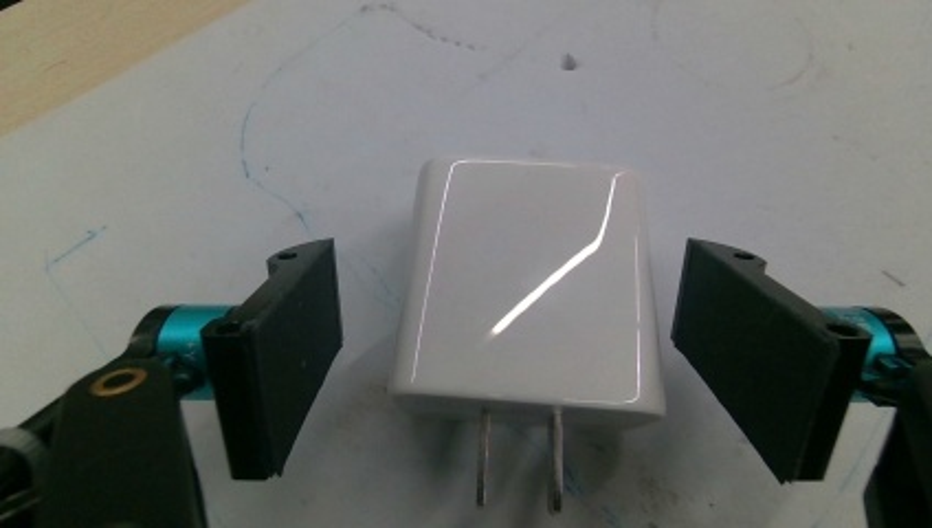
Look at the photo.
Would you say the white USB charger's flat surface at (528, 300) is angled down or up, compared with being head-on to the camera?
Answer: Up.
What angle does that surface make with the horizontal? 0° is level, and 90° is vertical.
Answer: 1°.
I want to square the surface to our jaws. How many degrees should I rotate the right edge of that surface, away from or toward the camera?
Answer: 0°.
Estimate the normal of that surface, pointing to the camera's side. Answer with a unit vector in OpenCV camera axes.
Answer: (0.00, -0.42, -0.91)
